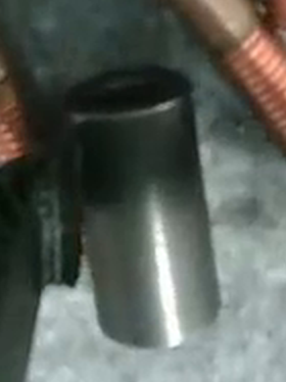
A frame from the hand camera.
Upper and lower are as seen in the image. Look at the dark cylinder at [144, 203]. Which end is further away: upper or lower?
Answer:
lower
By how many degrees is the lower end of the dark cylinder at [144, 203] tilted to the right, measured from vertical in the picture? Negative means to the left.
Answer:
8
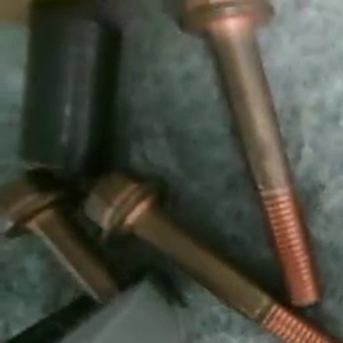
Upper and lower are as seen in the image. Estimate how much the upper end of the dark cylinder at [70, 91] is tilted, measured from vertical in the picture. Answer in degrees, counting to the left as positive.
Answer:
-7
